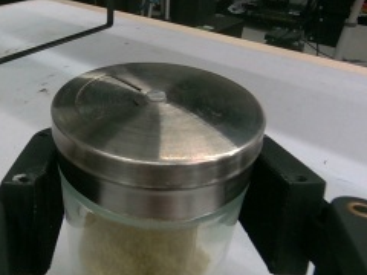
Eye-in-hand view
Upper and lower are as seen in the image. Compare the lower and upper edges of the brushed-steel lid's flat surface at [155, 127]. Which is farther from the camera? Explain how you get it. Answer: Normal (right, down, forward): x=0.12, y=-0.83, z=-0.54
Result: The upper edge
